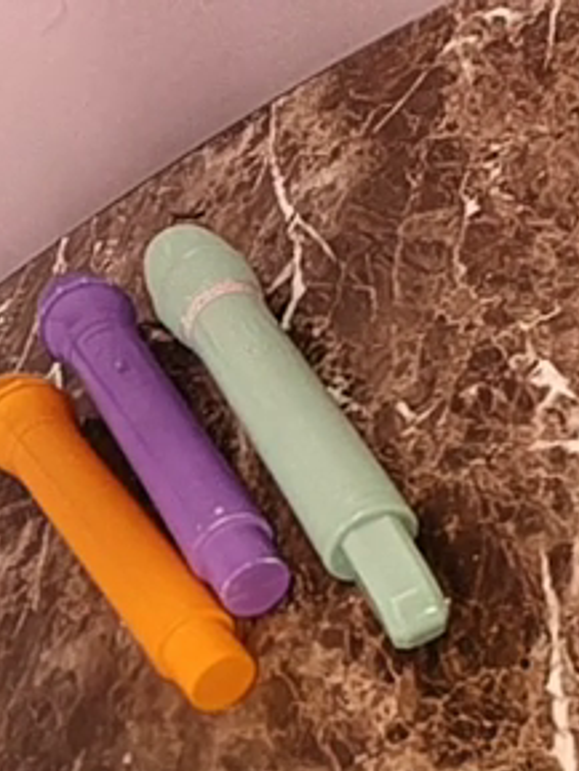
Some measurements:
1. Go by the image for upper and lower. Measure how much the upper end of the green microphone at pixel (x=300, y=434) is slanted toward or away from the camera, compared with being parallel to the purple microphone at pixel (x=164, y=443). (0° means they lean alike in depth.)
Toward by 2 degrees.
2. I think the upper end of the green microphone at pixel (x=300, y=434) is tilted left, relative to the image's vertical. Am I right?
Yes.
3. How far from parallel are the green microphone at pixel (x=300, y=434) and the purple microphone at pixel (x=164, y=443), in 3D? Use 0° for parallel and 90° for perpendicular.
4 degrees.
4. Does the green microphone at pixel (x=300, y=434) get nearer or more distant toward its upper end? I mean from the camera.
More distant.
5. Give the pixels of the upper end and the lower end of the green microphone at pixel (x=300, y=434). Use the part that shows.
(x=162, y=232) and (x=428, y=642)
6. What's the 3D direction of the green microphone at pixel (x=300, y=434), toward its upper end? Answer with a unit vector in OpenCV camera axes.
x=-0.39, y=-0.57, z=0.73
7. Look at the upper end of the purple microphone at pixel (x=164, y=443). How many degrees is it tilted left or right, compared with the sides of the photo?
Left by 32 degrees.
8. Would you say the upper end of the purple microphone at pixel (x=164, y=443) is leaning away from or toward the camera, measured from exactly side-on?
Away.
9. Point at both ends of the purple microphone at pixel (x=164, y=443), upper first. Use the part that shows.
(x=59, y=277) and (x=265, y=612)
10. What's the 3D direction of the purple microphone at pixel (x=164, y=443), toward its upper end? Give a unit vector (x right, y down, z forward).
x=-0.43, y=-0.51, z=0.74
